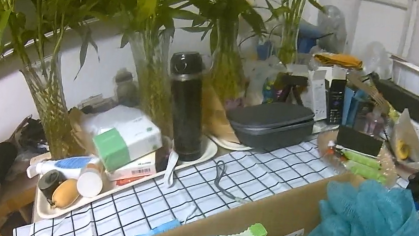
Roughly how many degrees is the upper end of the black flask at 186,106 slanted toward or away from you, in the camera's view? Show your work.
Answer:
Ends: upper 185,52; lower 189,161
Axis, lower to upper (right, down, forward): (0.00, -0.92, -0.38)
Result: Toward by 21 deg
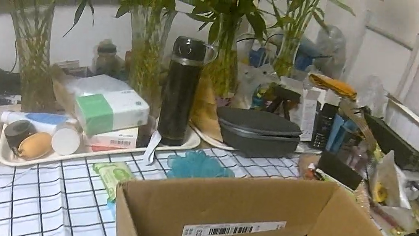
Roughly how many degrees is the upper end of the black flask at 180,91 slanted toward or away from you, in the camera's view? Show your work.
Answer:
Ends: upper 193,38; lower 166,145
Axis, lower to upper (right, down, forward): (0.30, -0.89, -0.34)
Result: Toward by 17 deg
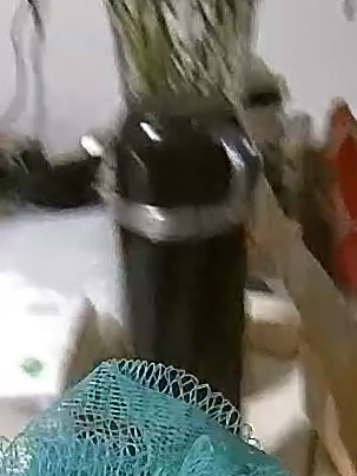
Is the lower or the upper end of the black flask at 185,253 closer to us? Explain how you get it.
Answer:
Ends: lower 188,406; upper 180,100
Axis, upper to lower (right, down, forward): (0.02, 0.91, 0.41)
Result: Upper
